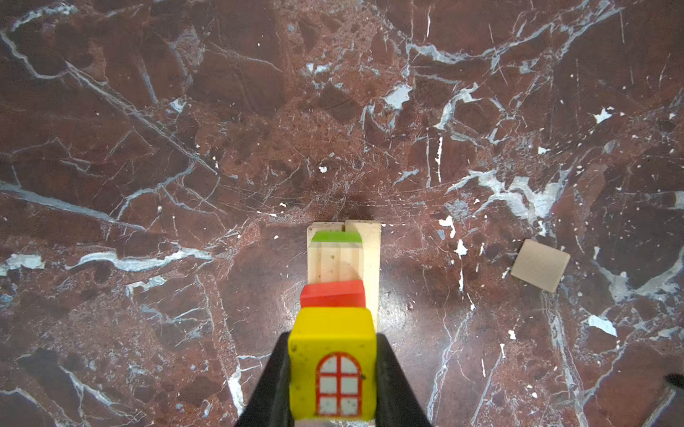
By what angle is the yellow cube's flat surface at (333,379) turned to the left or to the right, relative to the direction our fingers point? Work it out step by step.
Normal (right, down, forward): [0.00, 0.07, -1.00]
Fingers: [-0.02, -0.45, 0.89]
Result: Left by 1 deg

